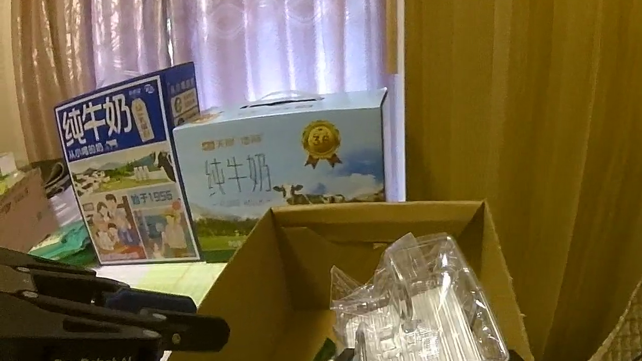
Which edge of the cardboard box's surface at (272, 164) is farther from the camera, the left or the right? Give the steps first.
Normal (right, down, forward): (-0.20, 0.35, -0.91)
Result: The left edge.
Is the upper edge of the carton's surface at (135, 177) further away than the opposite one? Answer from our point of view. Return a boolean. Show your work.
Normal (right, down, forward): (-0.16, 0.37, -0.92)
Result: False
